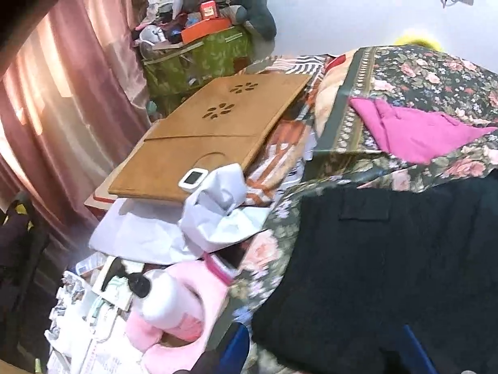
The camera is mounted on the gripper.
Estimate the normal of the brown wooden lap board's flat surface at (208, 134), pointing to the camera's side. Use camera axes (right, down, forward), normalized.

(-0.23, -0.69, -0.69)

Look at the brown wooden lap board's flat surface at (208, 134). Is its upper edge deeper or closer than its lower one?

Deeper

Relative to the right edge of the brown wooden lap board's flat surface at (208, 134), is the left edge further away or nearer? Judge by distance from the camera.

Further away

